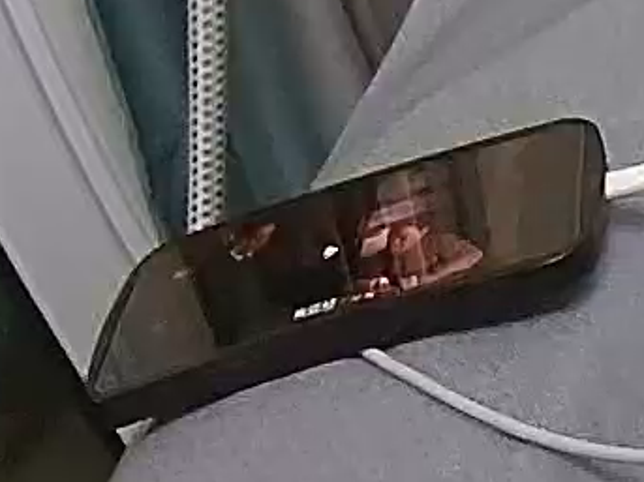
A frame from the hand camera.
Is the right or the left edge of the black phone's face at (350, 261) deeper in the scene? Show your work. Normal (right, down, forward): [-0.38, -0.79, -0.49]
Result: left
